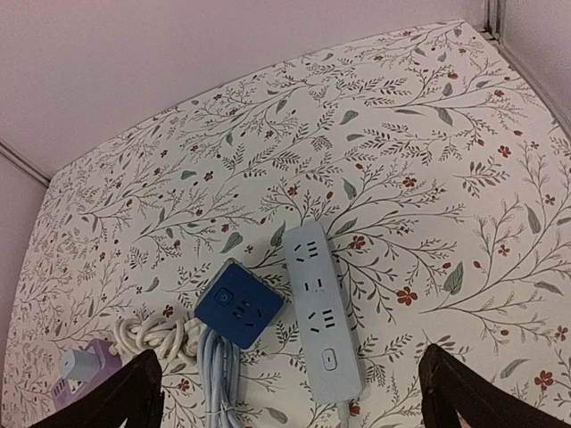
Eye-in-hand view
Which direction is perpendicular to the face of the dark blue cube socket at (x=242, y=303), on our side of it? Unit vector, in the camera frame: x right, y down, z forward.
[0.20, -0.05, -0.98]
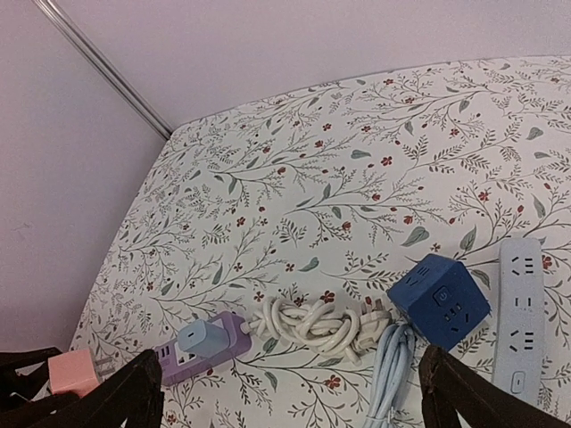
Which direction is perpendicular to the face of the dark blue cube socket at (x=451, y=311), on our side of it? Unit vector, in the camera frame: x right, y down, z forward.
[-0.07, -0.02, -1.00]
